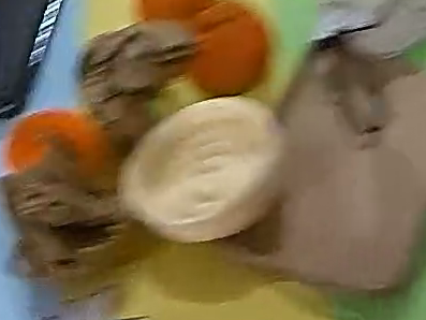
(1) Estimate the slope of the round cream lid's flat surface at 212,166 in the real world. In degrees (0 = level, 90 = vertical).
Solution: 23 degrees
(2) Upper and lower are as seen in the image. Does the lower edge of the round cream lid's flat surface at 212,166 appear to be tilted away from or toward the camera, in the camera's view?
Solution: Toward
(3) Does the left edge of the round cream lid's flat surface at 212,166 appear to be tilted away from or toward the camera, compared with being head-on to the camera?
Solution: Away
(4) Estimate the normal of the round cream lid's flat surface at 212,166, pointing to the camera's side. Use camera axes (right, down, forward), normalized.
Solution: x=-0.46, y=-0.57, z=-0.68
